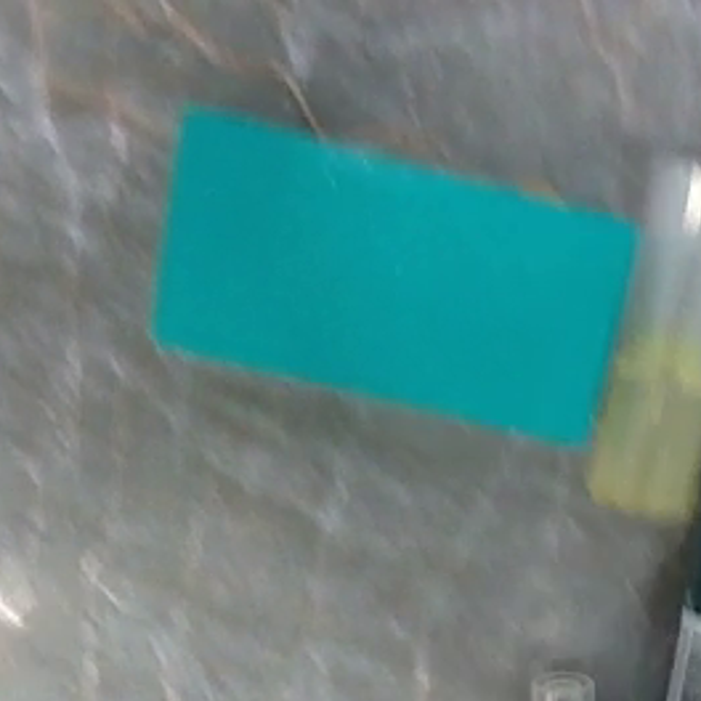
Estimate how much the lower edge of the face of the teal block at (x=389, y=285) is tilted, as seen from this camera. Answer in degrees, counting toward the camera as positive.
-1
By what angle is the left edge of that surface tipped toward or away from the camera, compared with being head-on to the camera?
Away by 6°.
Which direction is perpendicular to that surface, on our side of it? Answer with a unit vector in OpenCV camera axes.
(-0.14, 0.06, -0.99)
